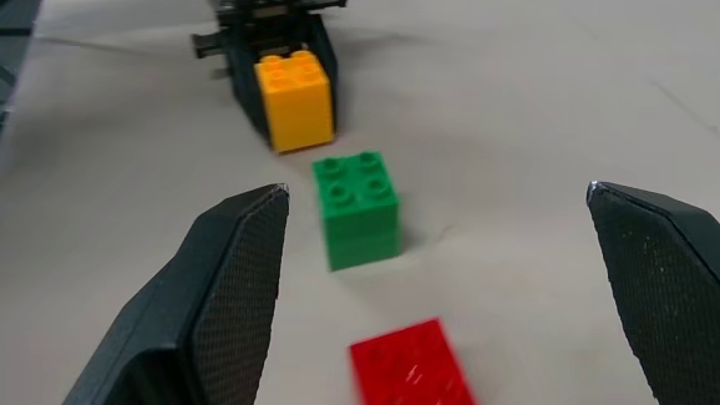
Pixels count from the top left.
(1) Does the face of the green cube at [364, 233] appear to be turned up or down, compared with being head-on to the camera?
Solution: Down.
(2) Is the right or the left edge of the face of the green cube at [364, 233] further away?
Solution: Right.
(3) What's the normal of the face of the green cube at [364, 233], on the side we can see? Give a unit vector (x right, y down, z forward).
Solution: x=0.21, y=0.72, z=-0.66
